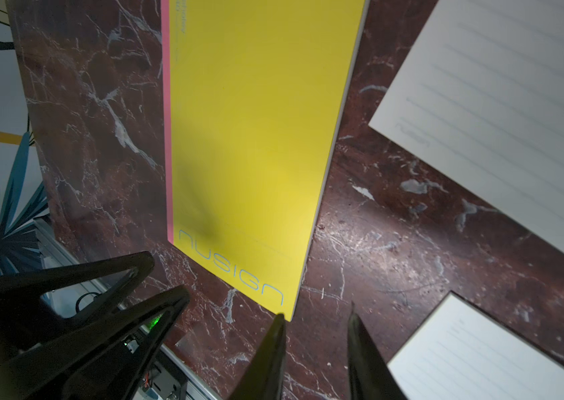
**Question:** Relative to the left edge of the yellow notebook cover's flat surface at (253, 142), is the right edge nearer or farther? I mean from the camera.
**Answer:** nearer

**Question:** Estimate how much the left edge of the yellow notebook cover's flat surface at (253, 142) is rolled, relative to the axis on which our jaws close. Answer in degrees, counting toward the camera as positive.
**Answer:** -25

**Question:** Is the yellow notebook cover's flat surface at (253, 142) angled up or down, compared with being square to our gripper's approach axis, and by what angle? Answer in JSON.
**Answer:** {"direction": "up", "degrees": 10}

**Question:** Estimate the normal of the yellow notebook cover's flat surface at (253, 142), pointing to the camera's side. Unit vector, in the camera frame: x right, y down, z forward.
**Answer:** x=-0.55, y=0.26, z=-0.79

